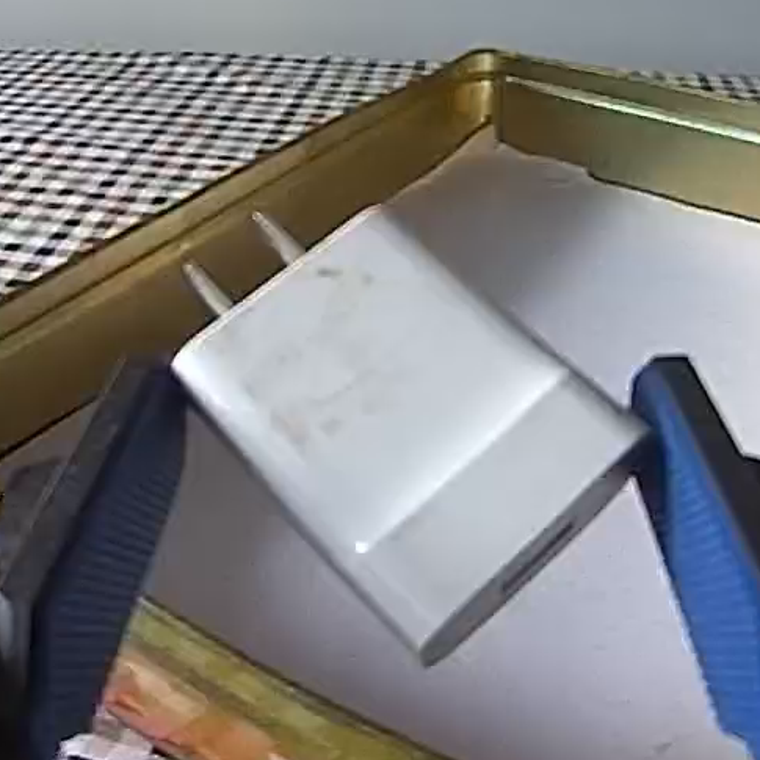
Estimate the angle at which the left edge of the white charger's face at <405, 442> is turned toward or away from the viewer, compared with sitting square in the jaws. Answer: 8 degrees away from the viewer
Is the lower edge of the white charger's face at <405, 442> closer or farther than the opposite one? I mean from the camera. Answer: closer
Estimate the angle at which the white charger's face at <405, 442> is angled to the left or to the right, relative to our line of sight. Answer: 8 degrees to the left
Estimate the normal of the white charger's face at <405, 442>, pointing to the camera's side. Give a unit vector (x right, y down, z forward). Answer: x=-0.14, y=-0.43, z=-0.89
